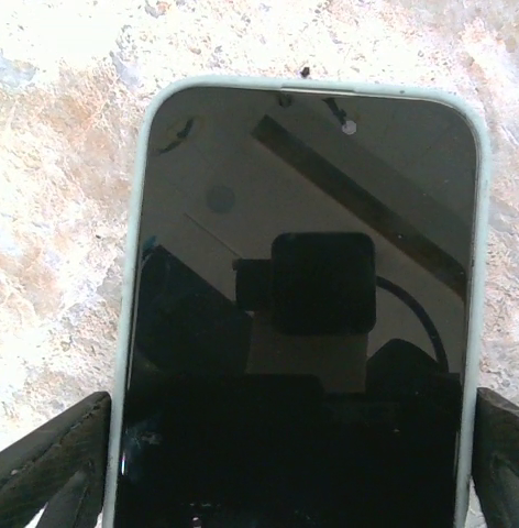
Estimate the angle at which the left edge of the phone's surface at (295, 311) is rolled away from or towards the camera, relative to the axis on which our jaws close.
1 degree towards.

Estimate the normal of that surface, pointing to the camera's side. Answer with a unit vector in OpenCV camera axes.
[-0.06, -0.06, -1.00]

